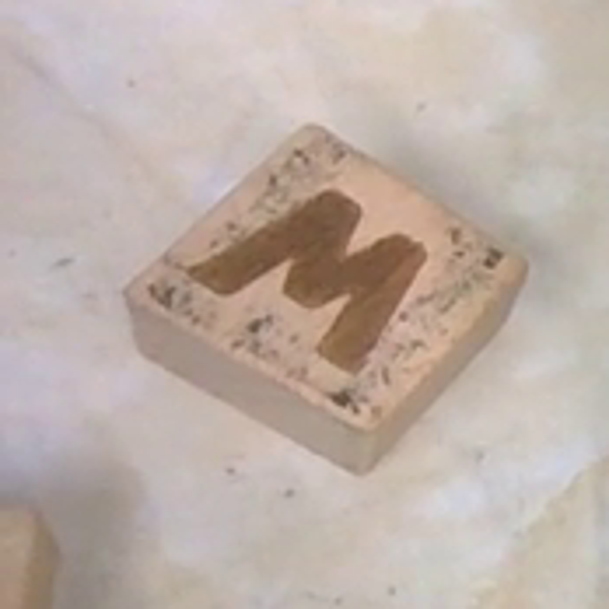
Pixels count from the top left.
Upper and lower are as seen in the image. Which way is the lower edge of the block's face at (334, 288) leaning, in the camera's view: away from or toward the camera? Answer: Toward
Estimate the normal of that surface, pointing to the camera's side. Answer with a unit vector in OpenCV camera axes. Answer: (0.00, -0.27, -0.96)
